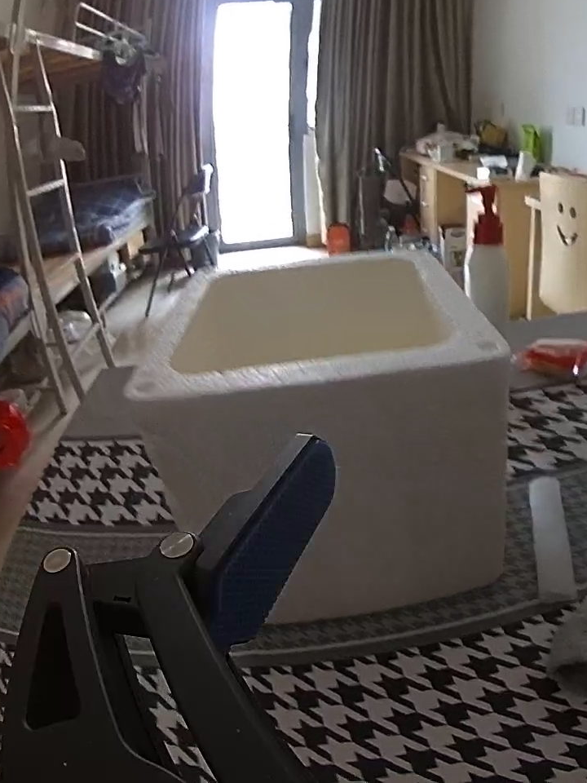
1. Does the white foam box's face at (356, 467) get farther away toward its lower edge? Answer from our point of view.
Yes
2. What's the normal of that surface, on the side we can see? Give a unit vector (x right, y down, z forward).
(-0.01, 0.50, -0.86)
